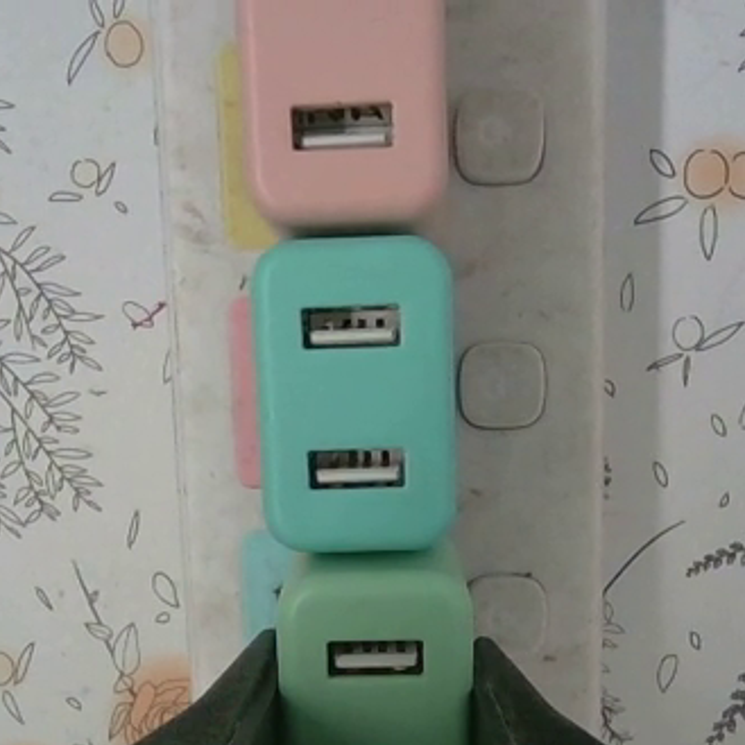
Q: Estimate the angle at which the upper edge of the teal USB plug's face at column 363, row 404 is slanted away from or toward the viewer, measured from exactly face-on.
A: 2° toward the viewer
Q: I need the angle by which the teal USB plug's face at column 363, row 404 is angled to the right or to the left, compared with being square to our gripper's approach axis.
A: 3° to the left
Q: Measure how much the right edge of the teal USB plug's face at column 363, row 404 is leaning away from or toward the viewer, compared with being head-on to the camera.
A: 4° toward the viewer
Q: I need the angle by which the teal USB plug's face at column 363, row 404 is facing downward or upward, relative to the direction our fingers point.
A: 39° upward
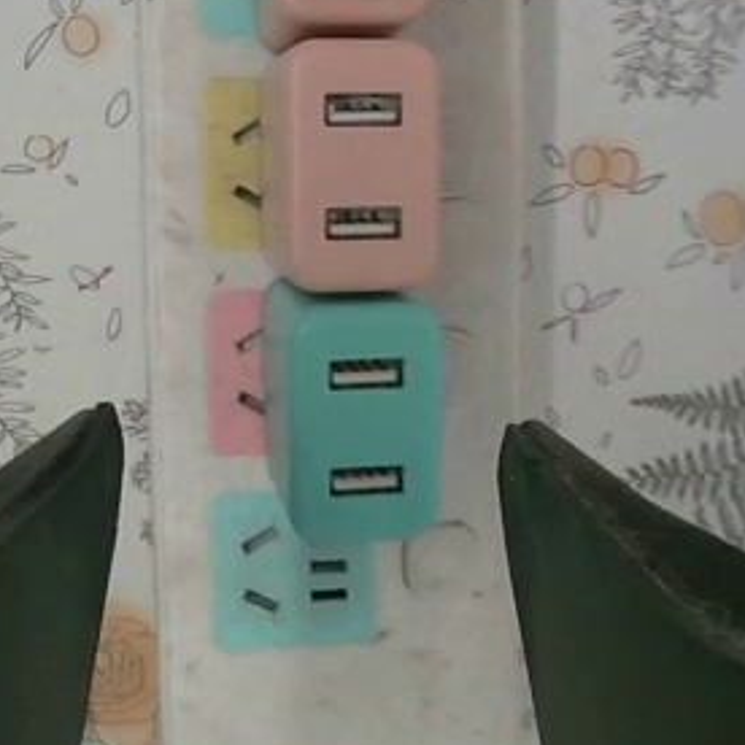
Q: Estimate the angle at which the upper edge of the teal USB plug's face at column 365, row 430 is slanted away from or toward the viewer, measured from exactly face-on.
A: 15° toward the viewer
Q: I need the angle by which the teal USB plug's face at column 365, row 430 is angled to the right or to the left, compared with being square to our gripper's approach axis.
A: 9° to the right
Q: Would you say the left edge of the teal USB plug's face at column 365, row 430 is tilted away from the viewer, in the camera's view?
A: no
